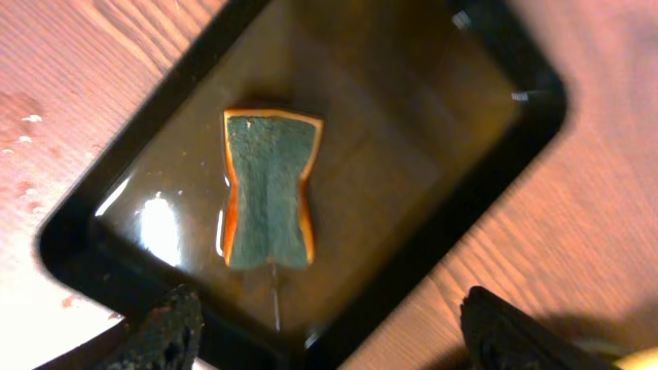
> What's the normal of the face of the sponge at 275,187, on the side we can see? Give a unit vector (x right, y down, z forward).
(0.17, 0.26, -0.95)
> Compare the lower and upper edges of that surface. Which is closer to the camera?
the upper edge
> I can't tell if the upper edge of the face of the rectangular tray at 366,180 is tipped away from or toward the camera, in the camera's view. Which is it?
toward the camera
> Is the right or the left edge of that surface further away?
the right edge
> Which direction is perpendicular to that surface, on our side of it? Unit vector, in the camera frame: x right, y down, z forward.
(0.18, 0.26, -0.95)
